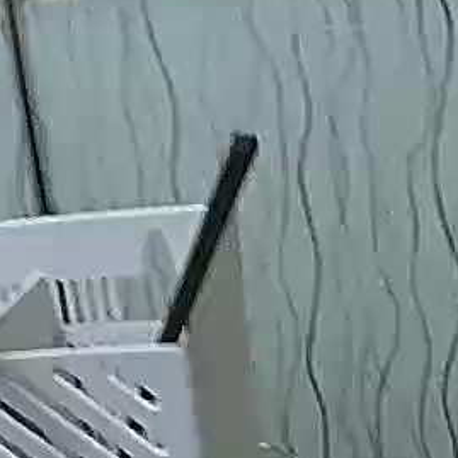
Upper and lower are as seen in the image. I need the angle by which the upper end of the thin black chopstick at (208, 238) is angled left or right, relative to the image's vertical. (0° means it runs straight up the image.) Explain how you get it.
Ends: upper (249, 133); lower (167, 345)
Result: Right by 21°.

